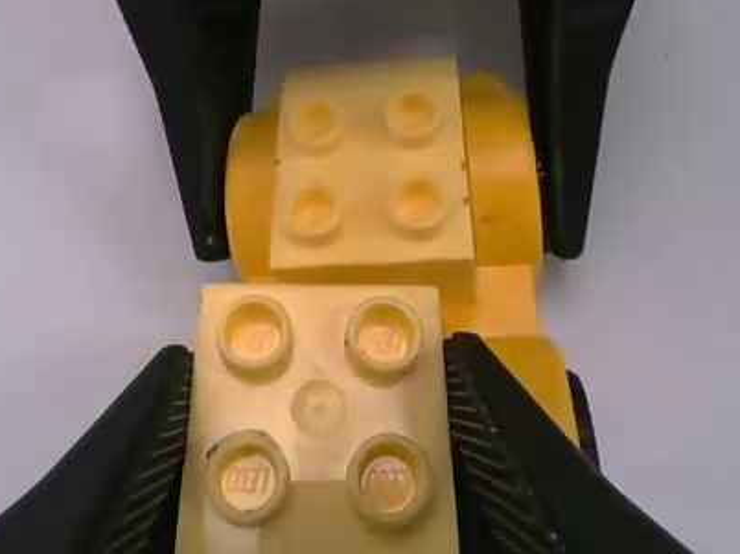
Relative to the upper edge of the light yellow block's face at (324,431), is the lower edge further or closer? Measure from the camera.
Closer.
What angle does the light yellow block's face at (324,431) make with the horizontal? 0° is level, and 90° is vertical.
11 deg.
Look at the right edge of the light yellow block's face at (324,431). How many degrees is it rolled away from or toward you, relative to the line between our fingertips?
0 deg.
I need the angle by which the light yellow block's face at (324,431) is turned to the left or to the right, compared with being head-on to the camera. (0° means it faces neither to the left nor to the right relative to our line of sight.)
0 deg.
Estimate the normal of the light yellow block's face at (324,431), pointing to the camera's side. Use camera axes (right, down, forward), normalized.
x=0.05, y=-0.38, z=-0.92
